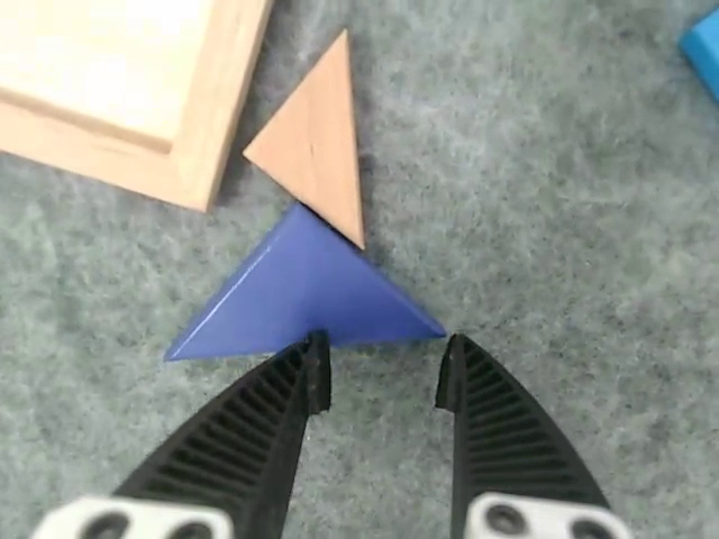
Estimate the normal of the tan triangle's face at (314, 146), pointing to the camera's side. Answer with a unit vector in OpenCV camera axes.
[0.16, 0.14, -0.98]
